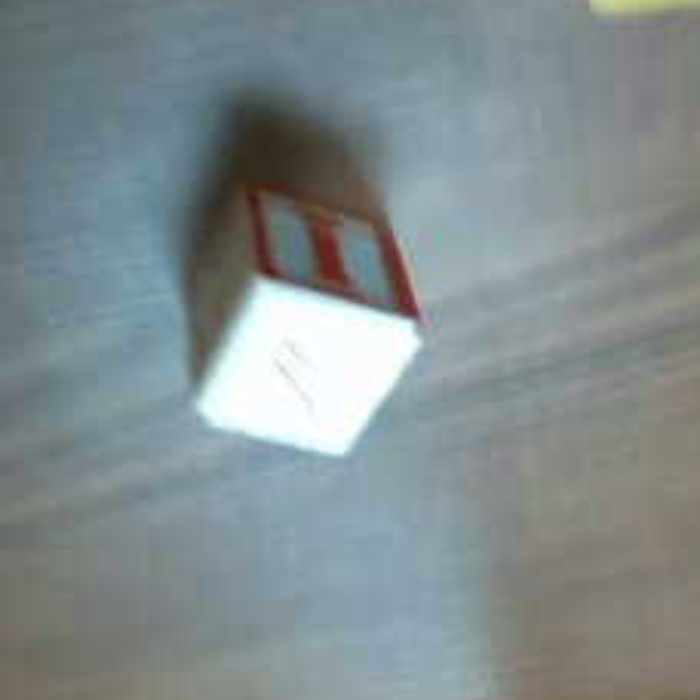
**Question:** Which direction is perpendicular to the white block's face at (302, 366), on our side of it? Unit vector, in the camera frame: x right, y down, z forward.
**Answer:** (0.14, 0.64, -0.75)

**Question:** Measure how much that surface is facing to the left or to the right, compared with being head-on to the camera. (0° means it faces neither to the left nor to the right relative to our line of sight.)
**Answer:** right by 8°

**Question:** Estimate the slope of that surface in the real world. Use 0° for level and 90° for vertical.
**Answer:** 1°

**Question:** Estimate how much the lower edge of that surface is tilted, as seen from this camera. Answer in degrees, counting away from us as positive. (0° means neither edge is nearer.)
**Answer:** 41

